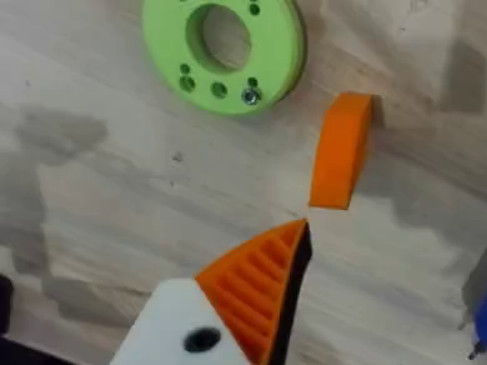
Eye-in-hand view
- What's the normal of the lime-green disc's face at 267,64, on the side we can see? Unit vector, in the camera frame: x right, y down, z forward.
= [-0.36, 0.36, -0.86]
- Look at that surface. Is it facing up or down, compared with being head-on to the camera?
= Down
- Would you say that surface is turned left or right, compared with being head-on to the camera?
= Left
